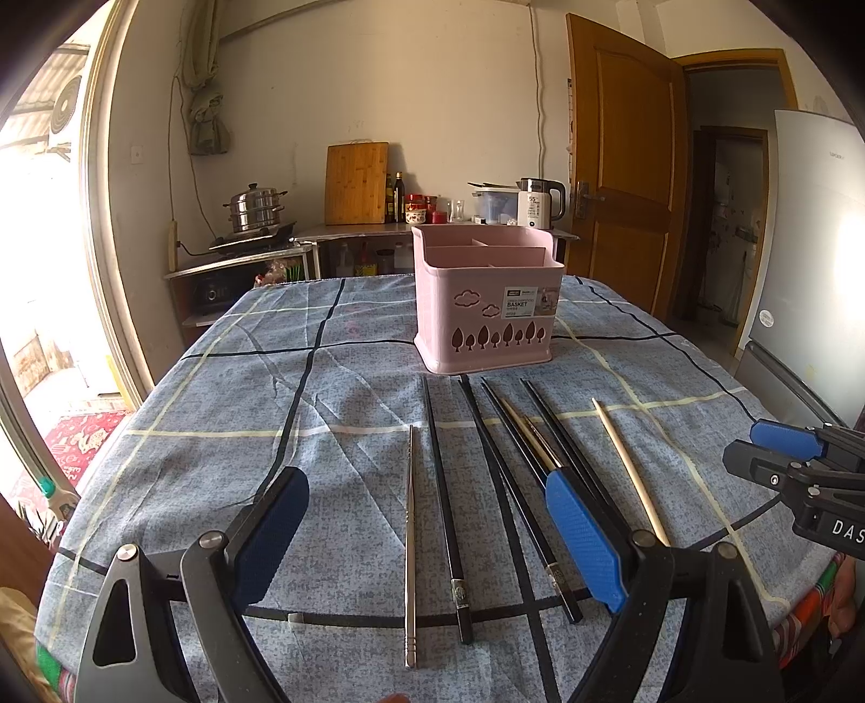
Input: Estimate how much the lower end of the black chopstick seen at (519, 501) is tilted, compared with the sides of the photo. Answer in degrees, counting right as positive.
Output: 27
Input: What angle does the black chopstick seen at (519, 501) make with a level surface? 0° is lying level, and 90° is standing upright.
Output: 0 degrees.
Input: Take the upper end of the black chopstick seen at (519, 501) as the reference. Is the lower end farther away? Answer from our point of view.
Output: No.
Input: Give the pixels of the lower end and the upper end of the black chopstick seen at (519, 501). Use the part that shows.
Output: (577, 622) and (456, 378)
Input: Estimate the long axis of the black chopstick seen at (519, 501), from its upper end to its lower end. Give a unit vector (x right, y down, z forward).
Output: x=0.23, y=0.47, z=-0.86
